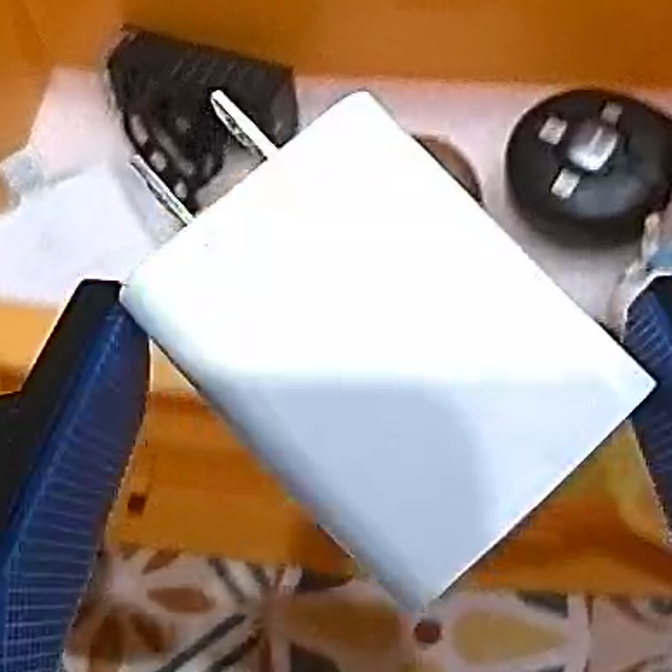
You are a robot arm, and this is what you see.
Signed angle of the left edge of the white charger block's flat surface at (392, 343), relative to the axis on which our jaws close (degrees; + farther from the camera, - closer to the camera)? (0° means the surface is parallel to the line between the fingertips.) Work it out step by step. Normal (right, down, forward): [-0.08, -0.25, -0.97]
Line between the fingertips: [1.00, 0.01, -0.04]
Result: 2
